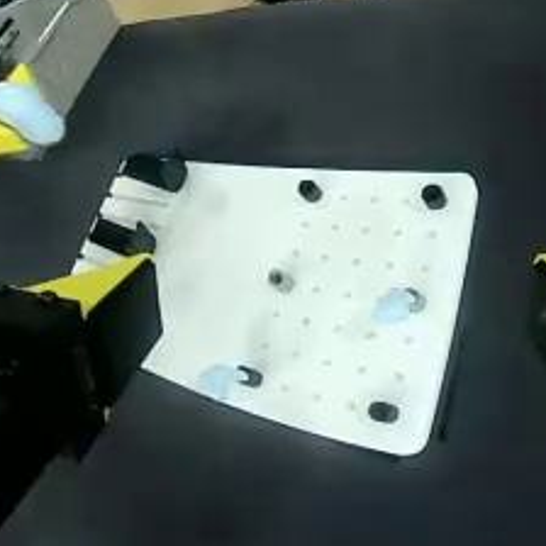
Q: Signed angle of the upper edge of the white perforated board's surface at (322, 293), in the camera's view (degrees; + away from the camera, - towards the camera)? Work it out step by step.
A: Normal (right, down, forward): x=-0.49, y=-0.35, z=-0.80
Result: 20
